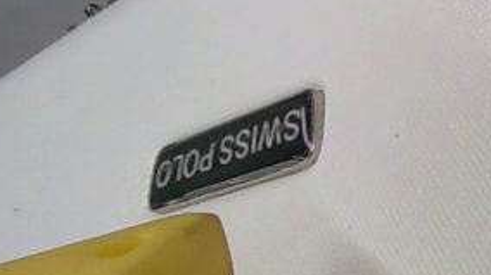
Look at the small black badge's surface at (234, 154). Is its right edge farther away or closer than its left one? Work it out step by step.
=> Normal (right, down, forward): (-0.79, -0.27, -0.55)
Result: closer
